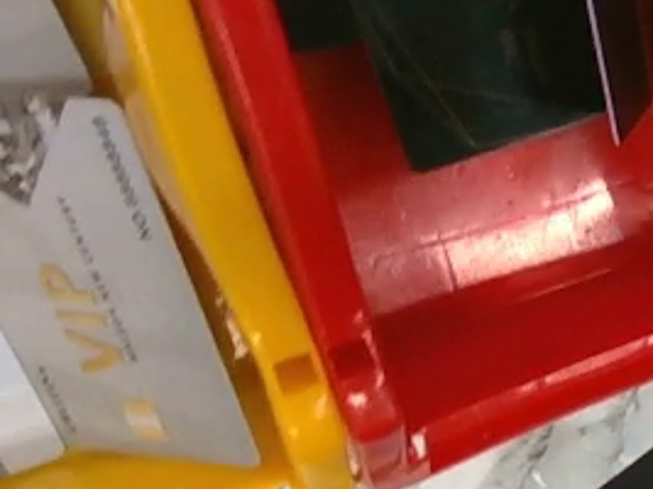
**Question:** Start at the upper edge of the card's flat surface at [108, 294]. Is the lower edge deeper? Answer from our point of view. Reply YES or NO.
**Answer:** YES

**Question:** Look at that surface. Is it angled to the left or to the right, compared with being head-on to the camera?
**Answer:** left

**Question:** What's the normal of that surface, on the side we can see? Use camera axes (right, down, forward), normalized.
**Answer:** (-0.51, 0.47, -0.72)

